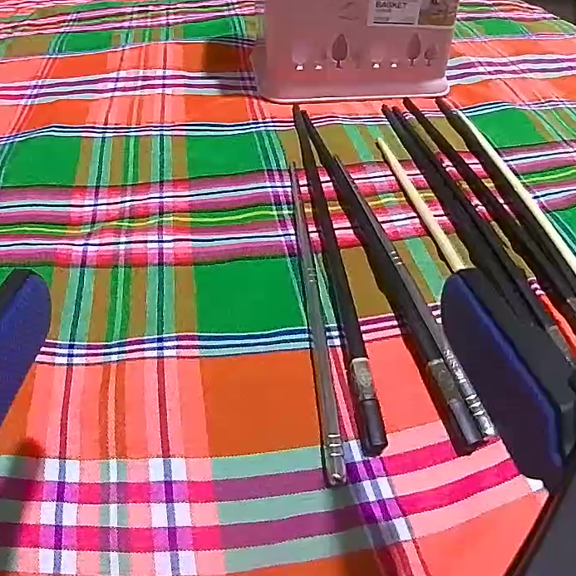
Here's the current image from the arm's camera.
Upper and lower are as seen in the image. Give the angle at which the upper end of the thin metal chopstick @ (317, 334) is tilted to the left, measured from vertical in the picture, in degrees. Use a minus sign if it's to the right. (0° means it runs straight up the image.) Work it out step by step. Ends: upper (294, 181); lower (337, 485)
Result: 8
